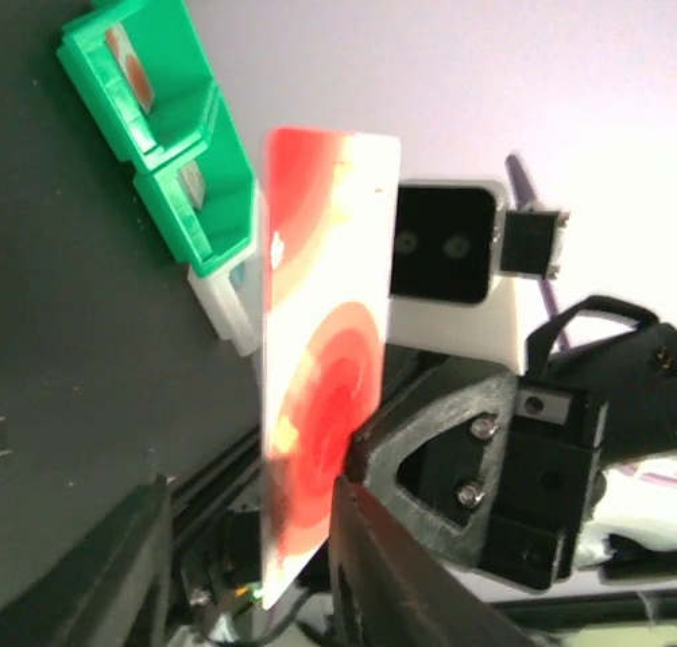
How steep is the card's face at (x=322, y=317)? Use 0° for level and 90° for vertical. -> 30°
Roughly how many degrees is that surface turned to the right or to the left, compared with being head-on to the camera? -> right by 61°
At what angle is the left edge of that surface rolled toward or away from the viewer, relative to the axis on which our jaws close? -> toward by 53°
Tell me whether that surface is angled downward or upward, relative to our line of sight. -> down
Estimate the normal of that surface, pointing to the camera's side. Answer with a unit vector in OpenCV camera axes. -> x=0.88, y=0.18, z=-0.44
